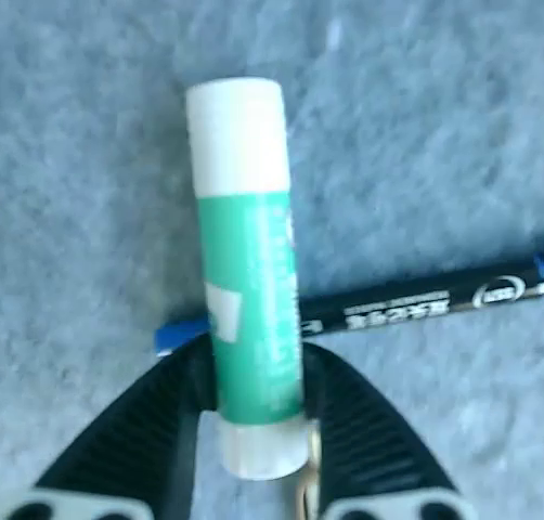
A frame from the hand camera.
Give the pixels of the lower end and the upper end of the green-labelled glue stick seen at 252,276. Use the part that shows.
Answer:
268,479 and 236,78
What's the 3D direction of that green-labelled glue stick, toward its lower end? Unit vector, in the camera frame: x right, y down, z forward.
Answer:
(0.07, 0.98, 0.20)
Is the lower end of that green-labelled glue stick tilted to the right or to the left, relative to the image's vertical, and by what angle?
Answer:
Right by 5 deg.
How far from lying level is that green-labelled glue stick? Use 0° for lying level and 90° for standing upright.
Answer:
8 deg.
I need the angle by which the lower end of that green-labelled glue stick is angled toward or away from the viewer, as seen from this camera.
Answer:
Away by 15 deg.
